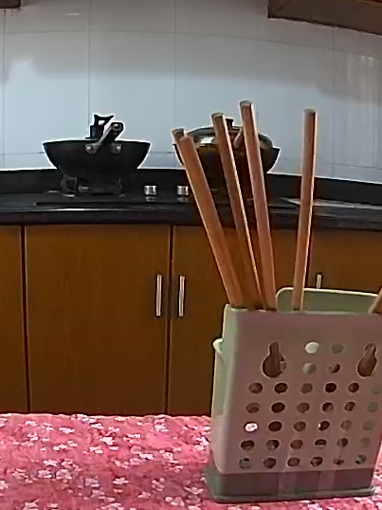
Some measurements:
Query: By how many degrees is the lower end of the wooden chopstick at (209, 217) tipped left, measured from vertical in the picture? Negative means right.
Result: -18
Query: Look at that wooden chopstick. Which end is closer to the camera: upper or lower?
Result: upper
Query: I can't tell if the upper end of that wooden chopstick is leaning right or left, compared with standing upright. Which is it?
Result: left
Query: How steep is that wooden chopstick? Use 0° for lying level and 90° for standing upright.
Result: 60°
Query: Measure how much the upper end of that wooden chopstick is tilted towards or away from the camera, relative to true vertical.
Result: towards by 25°
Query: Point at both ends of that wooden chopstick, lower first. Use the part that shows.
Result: (238, 308) and (178, 128)
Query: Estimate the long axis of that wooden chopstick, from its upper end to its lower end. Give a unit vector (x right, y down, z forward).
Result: [0.29, 0.82, 0.50]
